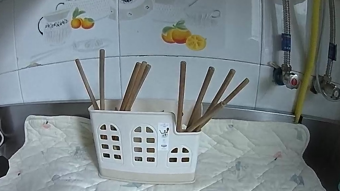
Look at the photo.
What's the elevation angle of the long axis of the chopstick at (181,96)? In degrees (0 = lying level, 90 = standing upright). 63 degrees
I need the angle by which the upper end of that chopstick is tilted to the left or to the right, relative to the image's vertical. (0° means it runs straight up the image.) 5 degrees right
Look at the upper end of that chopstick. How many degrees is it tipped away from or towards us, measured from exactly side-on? 44 degrees towards
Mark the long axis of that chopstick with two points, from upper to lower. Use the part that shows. (183,61) and (178,131)
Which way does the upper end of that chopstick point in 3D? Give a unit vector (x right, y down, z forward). (0.02, -0.74, -0.67)
